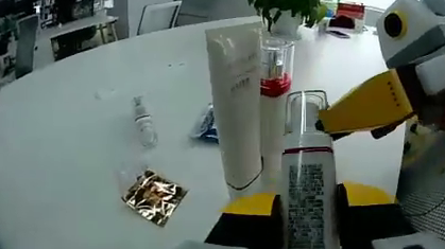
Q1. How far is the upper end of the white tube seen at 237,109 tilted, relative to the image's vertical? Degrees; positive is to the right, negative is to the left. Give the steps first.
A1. Ends: upper 235,23; lower 246,195
Result: -4

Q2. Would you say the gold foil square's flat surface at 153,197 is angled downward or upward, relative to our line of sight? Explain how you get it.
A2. Normal (right, down, forward): x=-0.02, y=-0.81, z=-0.58
Result: Up

